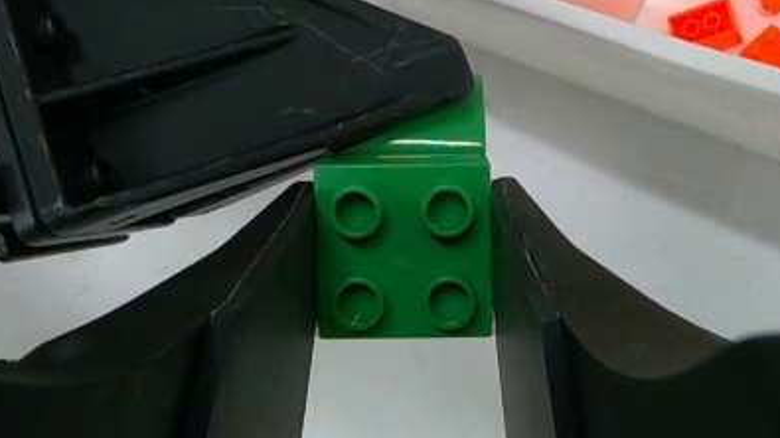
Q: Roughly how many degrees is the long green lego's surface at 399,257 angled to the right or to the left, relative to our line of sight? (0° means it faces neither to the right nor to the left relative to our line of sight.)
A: 3° left.
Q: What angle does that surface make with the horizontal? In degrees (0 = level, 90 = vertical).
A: 41°.
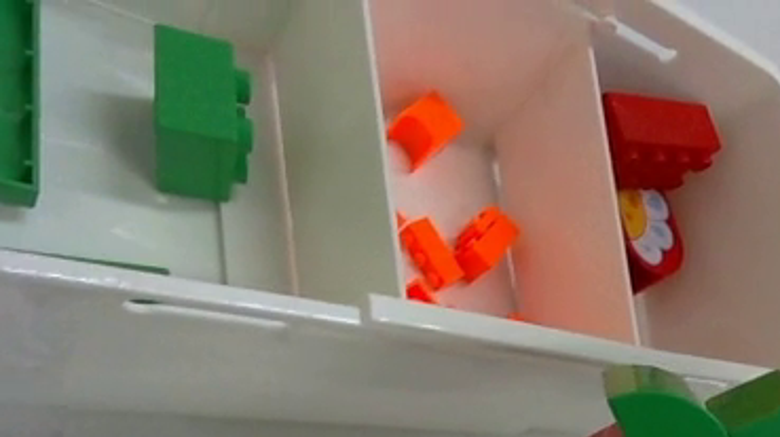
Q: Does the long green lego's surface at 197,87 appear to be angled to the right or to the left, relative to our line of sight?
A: Right.
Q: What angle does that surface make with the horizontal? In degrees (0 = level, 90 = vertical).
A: 13°.
